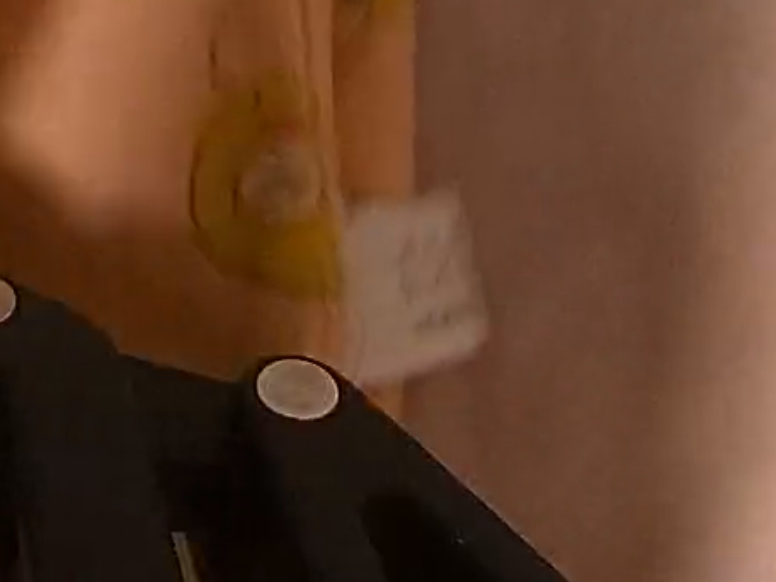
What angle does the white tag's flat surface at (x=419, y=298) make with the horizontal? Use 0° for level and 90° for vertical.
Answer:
4 degrees
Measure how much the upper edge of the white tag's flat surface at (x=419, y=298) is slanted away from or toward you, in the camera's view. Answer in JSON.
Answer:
{"direction": "away", "degrees": 1}
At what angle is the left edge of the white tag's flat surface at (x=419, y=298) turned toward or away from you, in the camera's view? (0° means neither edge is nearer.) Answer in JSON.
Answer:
{"direction": "toward", "degrees": 4}
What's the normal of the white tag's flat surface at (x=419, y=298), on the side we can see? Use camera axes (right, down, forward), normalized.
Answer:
(0.04, -0.02, -1.00)
